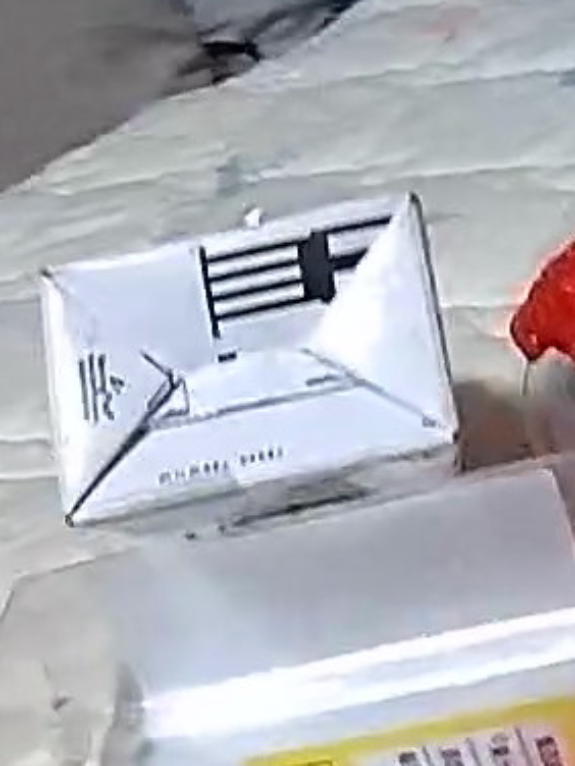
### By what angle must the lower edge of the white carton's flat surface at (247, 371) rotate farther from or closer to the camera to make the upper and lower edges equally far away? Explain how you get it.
Normal (right, down, forward): x=-0.13, y=-0.13, z=-0.98
Result: Turn it farther from the camera by 8°

